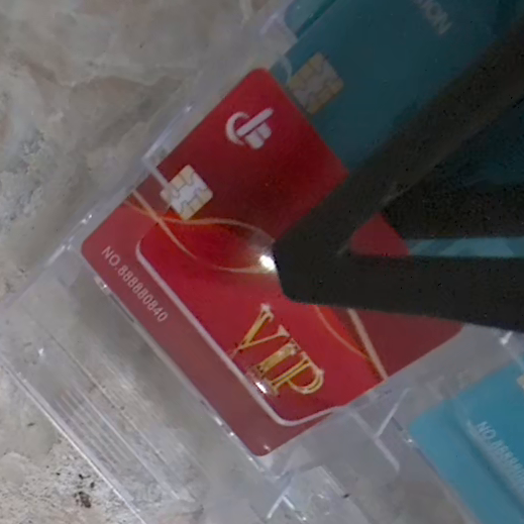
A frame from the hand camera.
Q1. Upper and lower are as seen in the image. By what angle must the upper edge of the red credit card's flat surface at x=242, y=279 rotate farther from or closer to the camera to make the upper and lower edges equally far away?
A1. turn it 12° farther from the camera

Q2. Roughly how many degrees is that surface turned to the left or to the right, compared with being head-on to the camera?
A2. 2° right

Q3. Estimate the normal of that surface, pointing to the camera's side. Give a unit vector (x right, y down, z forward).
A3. [0.05, 0.20, -0.98]

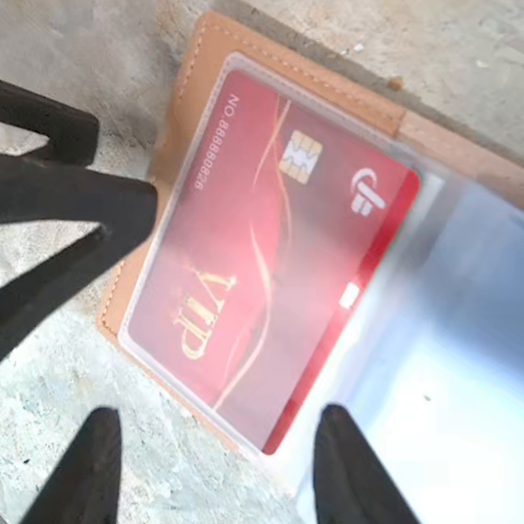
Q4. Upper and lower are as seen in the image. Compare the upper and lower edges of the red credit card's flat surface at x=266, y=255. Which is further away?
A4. lower

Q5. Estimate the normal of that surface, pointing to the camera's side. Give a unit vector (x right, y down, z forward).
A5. [-0.42, 0.31, -0.85]

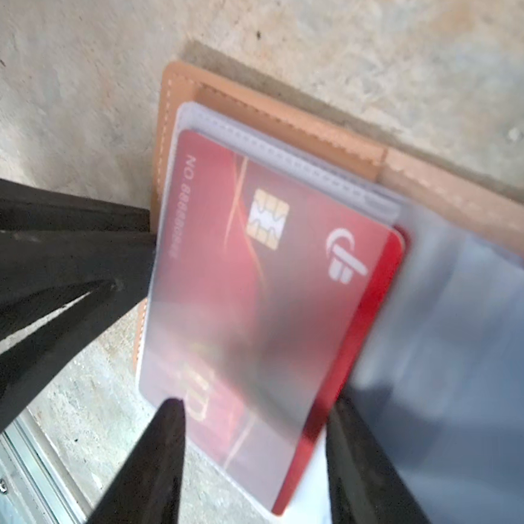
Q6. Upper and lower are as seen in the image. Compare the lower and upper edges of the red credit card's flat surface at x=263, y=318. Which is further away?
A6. lower

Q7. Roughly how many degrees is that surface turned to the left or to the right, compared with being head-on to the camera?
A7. 36° left

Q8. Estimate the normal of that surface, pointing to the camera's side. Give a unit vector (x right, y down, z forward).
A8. [-0.53, 0.33, -0.78]

